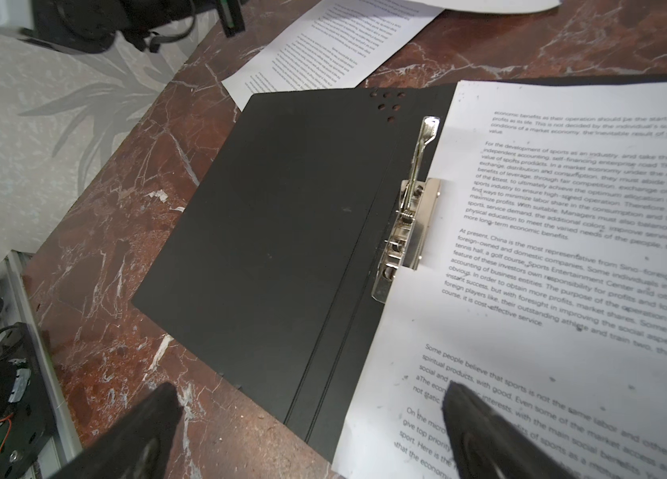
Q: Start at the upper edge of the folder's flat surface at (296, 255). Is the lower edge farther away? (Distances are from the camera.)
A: No
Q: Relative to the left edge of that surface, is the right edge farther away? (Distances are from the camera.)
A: No
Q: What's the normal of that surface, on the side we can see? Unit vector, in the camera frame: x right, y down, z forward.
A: (-0.32, -0.42, -0.85)
